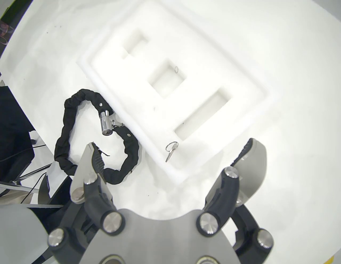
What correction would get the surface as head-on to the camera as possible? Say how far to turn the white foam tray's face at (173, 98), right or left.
Turn it right by 10 degrees.
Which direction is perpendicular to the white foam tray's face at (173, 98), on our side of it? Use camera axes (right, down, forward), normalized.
(-0.18, -0.03, -0.98)
